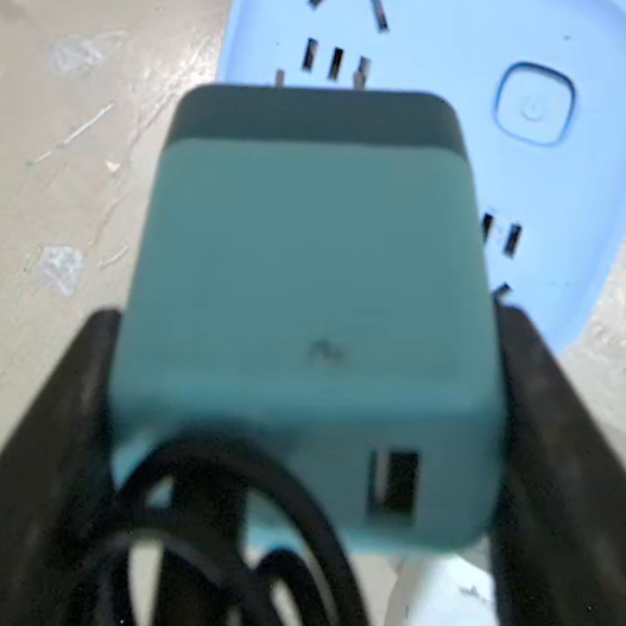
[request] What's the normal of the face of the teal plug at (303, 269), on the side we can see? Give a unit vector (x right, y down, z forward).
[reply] x=0.00, y=-0.57, z=-0.82
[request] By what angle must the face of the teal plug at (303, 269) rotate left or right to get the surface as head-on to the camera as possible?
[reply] 0°.
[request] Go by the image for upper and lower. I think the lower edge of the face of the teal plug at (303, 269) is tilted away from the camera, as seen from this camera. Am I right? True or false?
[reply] False.
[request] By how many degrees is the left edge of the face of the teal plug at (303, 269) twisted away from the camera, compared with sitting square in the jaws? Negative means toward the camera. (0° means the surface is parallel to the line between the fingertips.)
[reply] 0
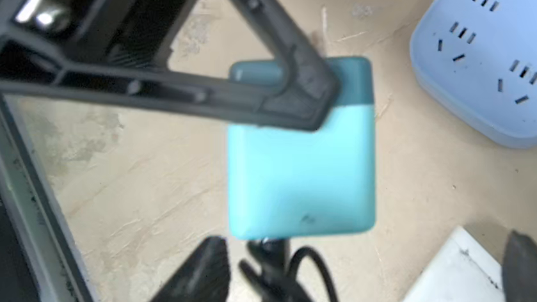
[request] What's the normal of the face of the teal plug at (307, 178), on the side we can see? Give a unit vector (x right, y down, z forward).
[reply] x=-0.16, y=0.16, z=-0.97
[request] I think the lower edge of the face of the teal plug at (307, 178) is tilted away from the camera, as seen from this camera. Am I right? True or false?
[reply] True.
